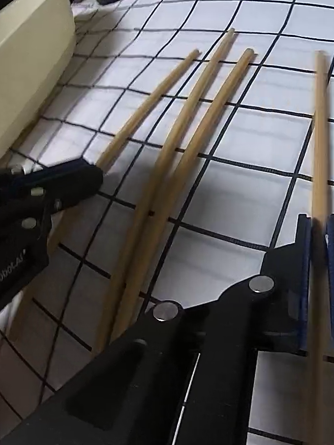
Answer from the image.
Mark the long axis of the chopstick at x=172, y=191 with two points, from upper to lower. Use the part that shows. x=252, y=50 and x=114, y=341
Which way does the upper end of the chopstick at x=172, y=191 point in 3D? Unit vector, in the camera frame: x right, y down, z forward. (0.42, -0.88, 0.21)
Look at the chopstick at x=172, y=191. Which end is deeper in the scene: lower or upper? upper
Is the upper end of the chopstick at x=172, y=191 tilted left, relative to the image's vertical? no
